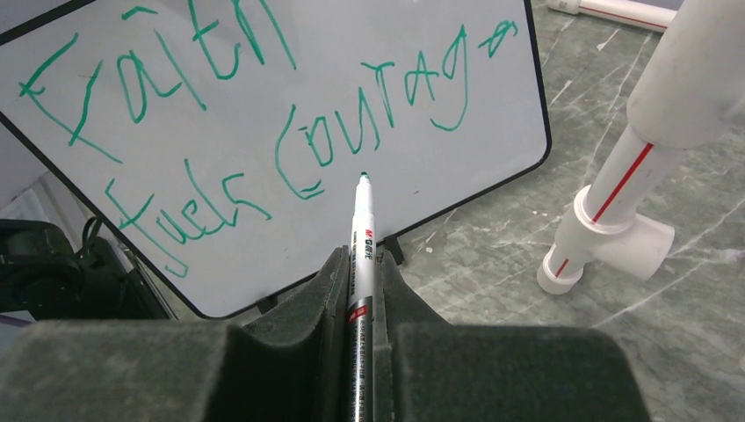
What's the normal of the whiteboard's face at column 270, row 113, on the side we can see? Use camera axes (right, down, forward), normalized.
(0.25, 0.44, -0.86)
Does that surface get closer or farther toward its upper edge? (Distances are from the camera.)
closer
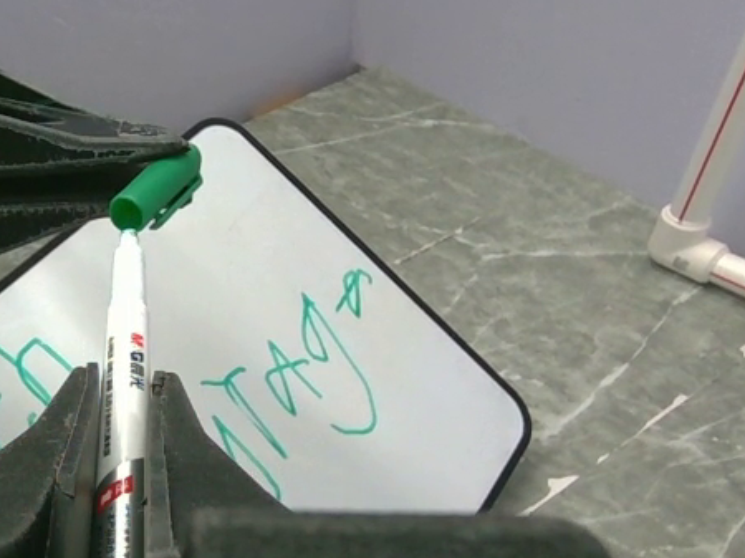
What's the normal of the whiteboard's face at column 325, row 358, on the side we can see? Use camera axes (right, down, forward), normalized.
(0.52, -0.39, -0.76)
